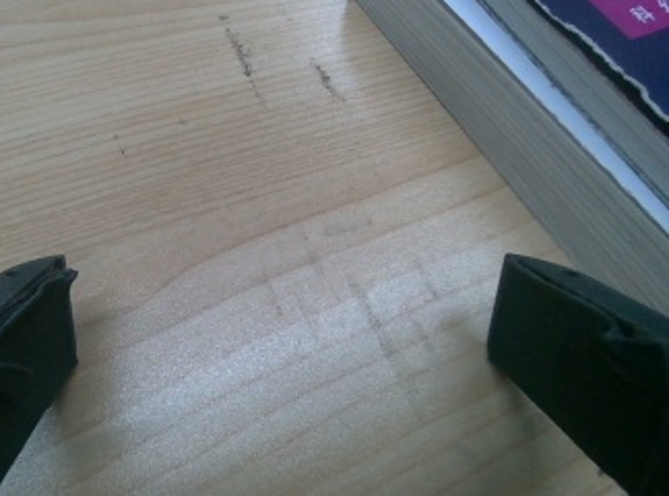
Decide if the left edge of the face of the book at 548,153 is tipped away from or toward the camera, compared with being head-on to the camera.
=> away
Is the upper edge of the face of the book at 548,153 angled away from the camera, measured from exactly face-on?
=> no
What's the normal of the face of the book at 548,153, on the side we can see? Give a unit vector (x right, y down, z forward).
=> x=-0.86, y=0.32, z=-0.39
